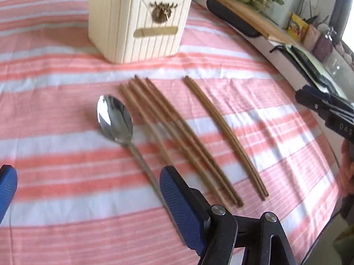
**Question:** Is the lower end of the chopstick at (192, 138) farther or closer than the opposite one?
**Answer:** Closer

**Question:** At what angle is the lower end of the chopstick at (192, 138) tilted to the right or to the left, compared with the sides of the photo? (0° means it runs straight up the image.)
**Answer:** 37 degrees right

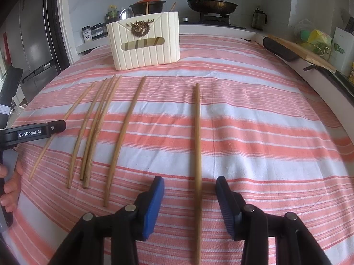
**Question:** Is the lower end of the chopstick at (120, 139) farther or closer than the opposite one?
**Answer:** Closer

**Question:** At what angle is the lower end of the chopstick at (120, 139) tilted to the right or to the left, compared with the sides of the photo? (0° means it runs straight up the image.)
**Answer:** 17 degrees left

